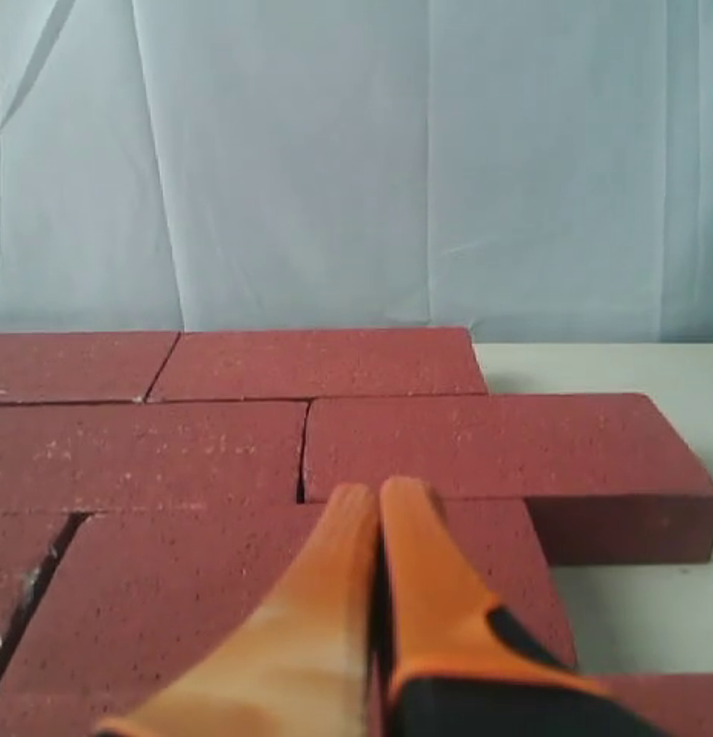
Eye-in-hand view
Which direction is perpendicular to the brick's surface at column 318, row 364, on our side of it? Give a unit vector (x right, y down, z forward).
x=-0.02, y=-0.89, z=-0.46
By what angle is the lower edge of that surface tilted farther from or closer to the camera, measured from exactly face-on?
63 deg closer.
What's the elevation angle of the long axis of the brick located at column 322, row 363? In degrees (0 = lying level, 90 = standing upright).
0 deg.
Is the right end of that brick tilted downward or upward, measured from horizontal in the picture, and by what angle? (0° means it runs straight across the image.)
2 deg up.
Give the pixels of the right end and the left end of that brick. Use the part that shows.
column 485, row 358 and column 152, row 369
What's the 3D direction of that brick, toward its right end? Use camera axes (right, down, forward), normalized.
x=1.00, y=-0.03, z=0.01
